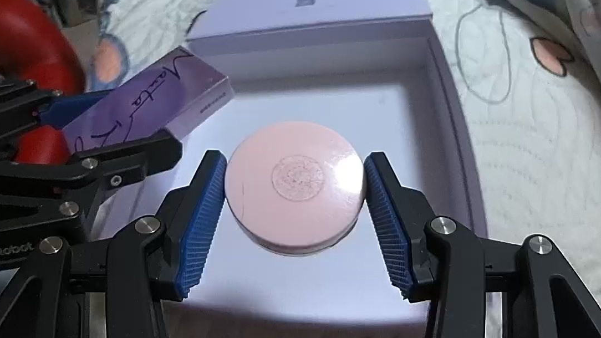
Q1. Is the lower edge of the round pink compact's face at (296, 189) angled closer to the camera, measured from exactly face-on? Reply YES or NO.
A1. YES

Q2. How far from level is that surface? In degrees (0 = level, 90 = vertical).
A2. 4 deg

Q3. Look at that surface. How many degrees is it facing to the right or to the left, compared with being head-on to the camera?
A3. Left by 5 deg

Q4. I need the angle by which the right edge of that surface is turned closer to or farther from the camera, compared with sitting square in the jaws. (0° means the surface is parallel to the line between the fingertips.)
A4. Closer by 5 deg

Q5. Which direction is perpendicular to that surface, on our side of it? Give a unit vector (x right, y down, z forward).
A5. x=-0.07, y=-0.44, z=-0.90

